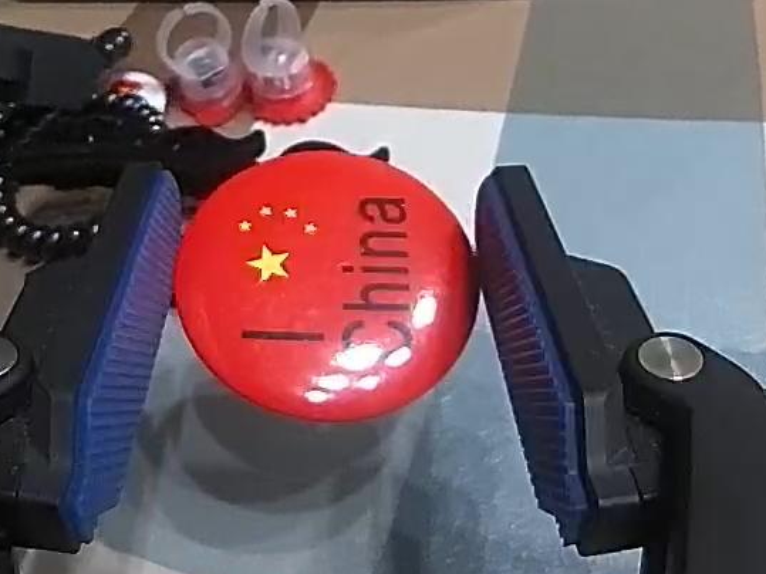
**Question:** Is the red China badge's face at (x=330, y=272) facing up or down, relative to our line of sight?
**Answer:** Up.

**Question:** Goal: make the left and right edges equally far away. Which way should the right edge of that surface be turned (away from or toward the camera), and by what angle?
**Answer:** Turn it toward the camera by 4°.

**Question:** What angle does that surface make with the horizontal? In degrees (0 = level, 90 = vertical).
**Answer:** 16°.

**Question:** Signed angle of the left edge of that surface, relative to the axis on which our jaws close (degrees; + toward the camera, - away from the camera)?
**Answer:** 3

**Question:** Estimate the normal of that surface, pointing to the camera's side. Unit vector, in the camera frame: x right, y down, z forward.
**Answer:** (0.10, -0.49, -0.87)

